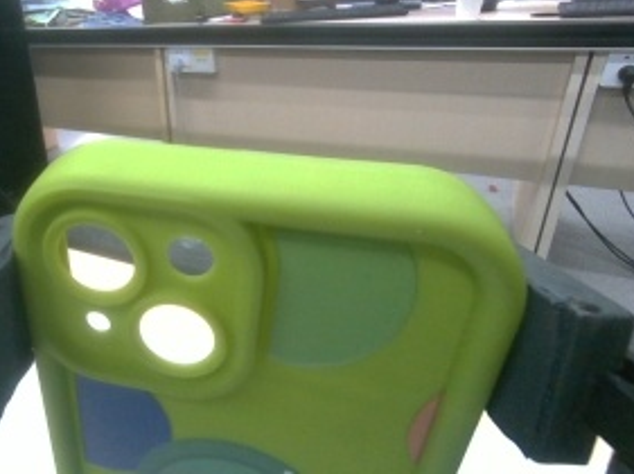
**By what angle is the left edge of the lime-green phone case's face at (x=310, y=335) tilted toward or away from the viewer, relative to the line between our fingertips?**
11° away.

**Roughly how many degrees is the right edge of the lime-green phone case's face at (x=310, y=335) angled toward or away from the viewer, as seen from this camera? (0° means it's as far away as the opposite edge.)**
2° away.

